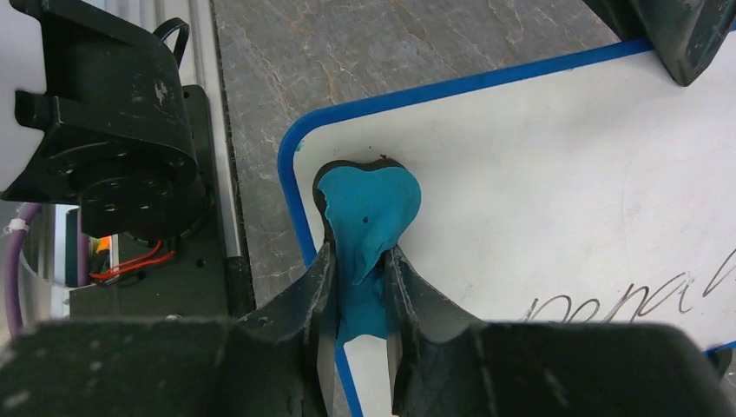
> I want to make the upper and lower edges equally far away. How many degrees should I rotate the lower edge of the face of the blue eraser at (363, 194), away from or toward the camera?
turn it away from the camera by 5 degrees
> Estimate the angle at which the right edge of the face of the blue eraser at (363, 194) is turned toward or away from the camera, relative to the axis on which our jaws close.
away by 10 degrees
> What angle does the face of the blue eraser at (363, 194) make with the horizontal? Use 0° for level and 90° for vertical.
17 degrees
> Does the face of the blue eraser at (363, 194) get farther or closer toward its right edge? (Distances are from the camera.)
farther
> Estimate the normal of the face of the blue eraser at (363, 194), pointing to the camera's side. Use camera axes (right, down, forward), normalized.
x=0.17, y=-0.05, z=-0.98
